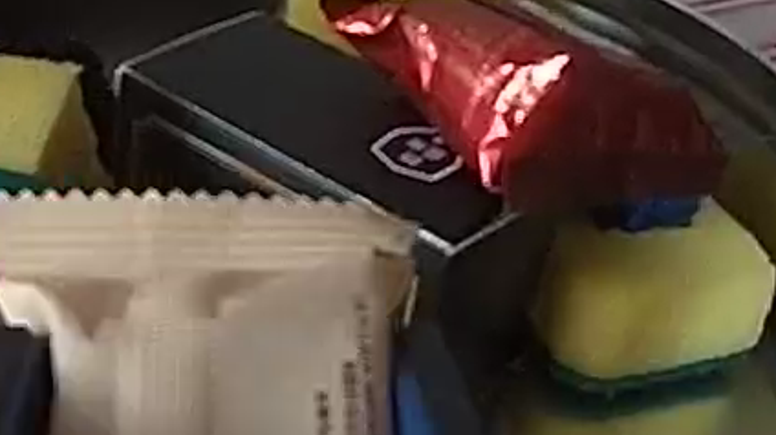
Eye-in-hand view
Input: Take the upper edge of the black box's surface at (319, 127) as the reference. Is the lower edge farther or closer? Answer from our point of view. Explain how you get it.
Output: Normal (right, down, forward): x=0.13, y=-0.73, z=-0.67
Result: Closer
